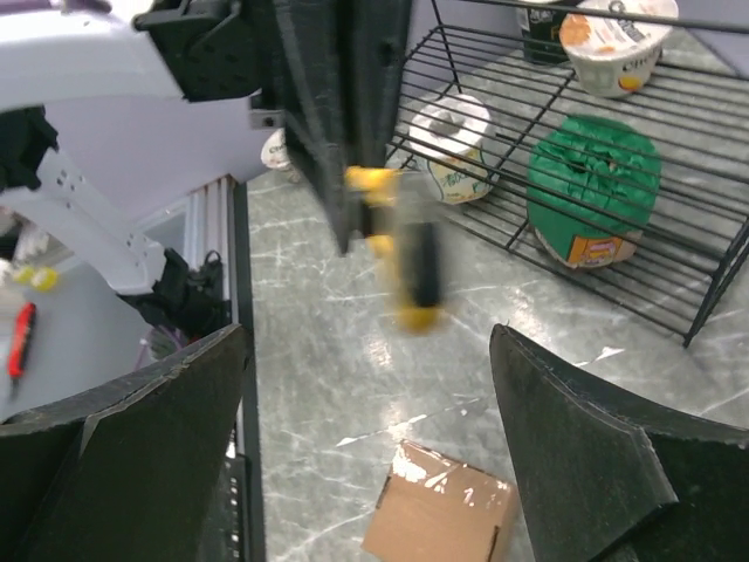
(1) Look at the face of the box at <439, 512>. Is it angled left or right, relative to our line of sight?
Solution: left
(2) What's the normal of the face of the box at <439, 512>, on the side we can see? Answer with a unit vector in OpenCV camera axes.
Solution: (-0.38, -0.47, -0.80)
